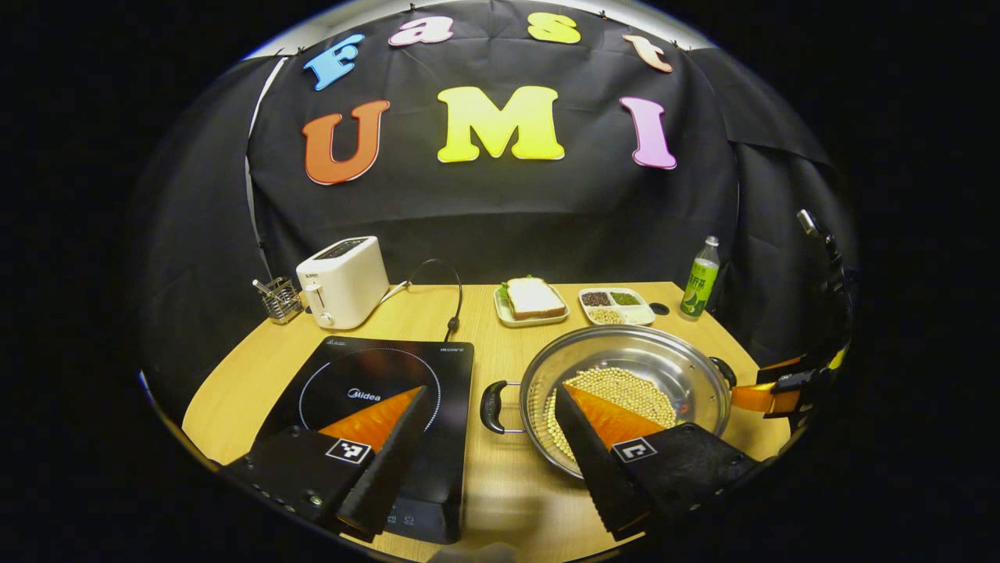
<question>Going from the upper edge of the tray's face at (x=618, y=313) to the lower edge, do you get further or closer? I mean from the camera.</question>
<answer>closer</answer>
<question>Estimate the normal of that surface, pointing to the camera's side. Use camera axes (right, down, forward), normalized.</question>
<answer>(-0.09, -0.91, -0.41)</answer>
